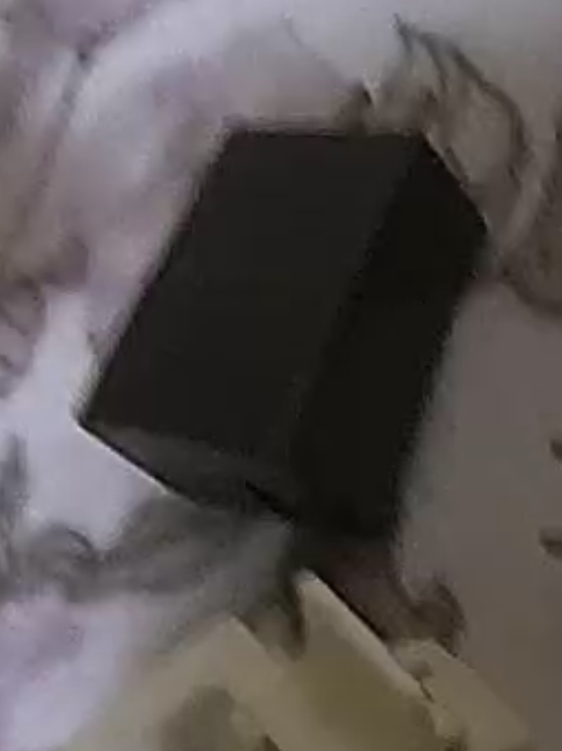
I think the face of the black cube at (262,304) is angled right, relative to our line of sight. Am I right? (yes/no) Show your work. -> Normal (right, down, forward): [-0.49, -0.48, -0.73]
Result: no
